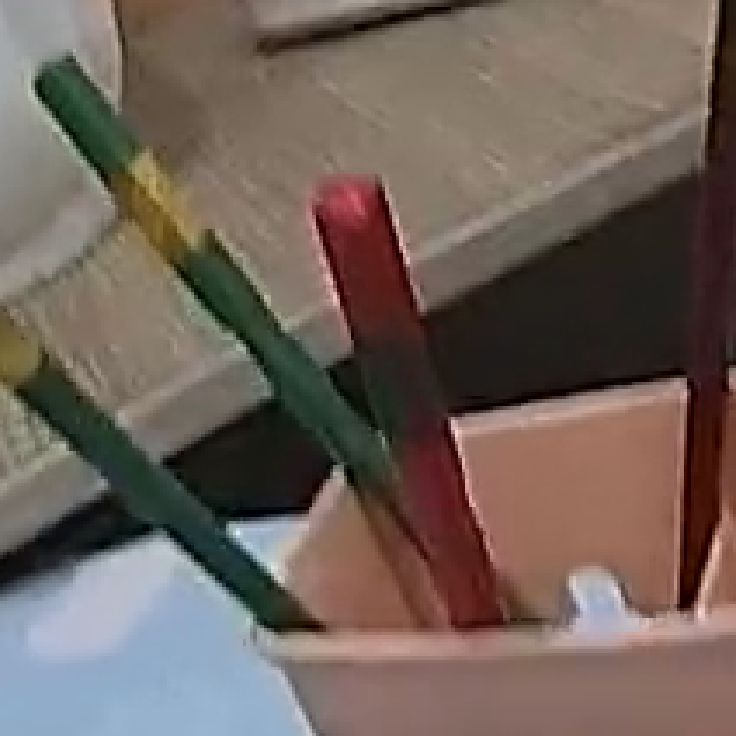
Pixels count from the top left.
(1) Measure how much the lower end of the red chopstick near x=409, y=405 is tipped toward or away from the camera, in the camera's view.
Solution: Away by 49°
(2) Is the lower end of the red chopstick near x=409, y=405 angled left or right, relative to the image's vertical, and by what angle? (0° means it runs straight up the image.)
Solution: Right by 17°
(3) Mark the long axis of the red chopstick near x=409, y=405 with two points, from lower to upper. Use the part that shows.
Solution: x=482, y=633 and x=342, y=176
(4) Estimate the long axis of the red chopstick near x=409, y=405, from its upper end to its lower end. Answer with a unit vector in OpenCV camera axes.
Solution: x=0.22, y=0.65, z=0.73
